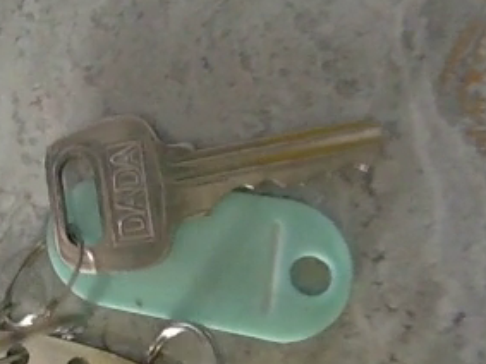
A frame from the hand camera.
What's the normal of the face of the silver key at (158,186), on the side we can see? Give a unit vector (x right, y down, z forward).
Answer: x=-0.14, y=0.10, z=-0.98
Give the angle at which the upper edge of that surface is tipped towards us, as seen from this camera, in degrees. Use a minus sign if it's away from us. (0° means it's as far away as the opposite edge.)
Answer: 6
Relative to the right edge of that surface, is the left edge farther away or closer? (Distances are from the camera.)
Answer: farther away
